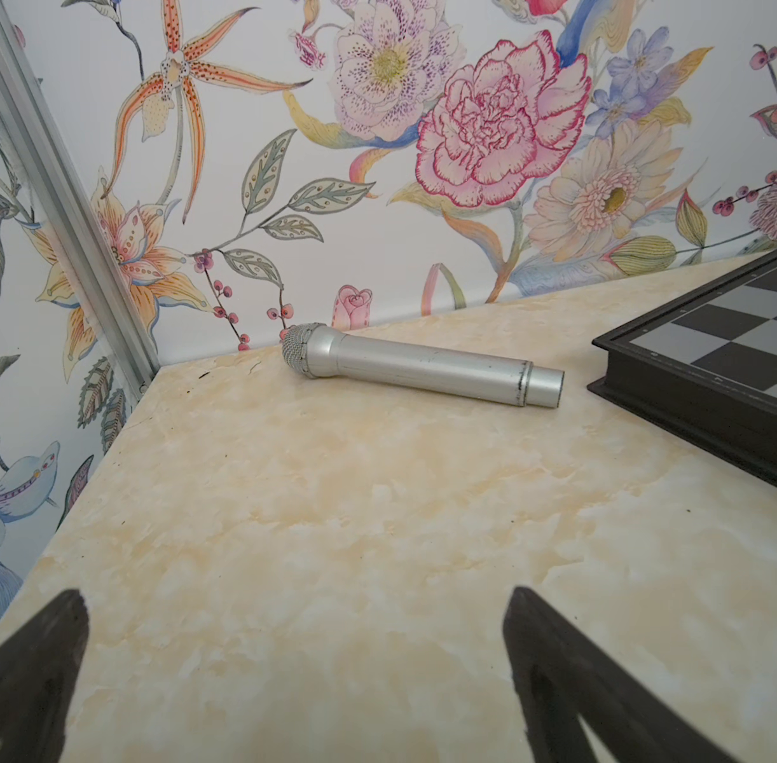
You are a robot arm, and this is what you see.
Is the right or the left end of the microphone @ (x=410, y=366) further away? the left end
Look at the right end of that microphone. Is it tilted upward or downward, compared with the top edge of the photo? downward
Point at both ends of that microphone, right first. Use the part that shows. (x=561, y=391) and (x=282, y=345)
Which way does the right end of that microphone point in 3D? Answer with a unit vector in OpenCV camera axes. [0.93, 0.16, -0.32]
